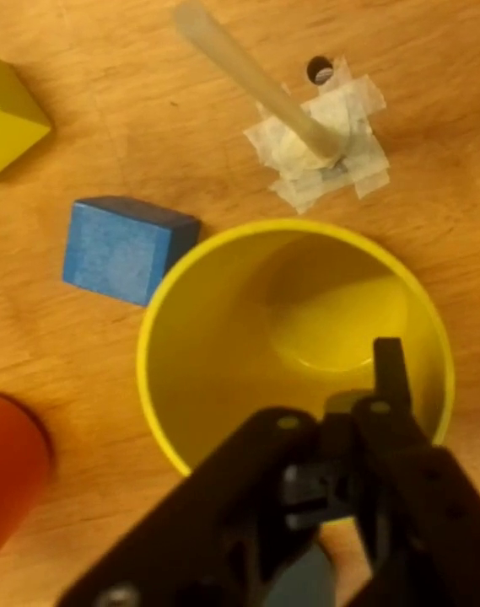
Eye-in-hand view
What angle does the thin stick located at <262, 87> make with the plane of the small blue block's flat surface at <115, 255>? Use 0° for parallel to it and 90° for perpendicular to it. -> 75°
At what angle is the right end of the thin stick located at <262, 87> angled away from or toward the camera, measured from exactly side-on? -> Away from the camera by 63°
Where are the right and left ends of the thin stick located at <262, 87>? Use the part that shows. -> <340, 159> and <175, 6>
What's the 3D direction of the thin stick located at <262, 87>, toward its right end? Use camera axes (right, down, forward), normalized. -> [0.41, 0.01, 0.91]
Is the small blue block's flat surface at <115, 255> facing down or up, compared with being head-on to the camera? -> Down
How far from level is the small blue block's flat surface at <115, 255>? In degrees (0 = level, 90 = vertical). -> 1°
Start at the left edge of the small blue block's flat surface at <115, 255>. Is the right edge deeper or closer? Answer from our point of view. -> Closer
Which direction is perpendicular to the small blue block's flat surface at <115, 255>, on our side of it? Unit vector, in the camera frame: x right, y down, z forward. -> [-0.27, 0.20, -0.94]
